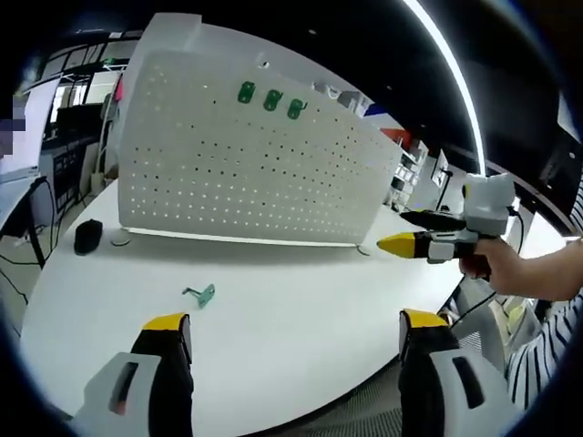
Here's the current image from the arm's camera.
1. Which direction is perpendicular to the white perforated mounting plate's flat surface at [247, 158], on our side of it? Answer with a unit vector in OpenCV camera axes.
x=0.40, y=0.46, z=-0.79
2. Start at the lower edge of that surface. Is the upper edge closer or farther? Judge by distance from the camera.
closer
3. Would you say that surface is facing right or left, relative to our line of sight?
right
